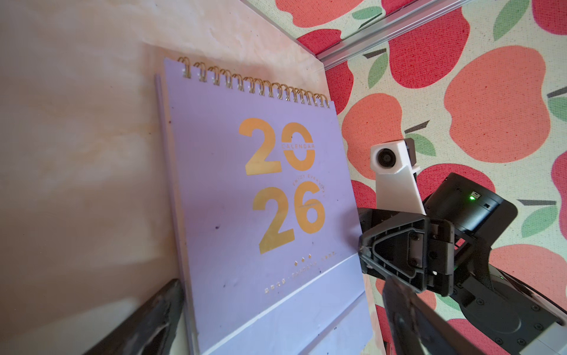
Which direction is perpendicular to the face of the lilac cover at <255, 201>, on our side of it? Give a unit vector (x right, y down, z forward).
(0.66, -0.19, -0.73)
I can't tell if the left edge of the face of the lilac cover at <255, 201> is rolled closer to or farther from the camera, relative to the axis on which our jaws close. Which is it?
closer
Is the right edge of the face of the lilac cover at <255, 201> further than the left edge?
yes
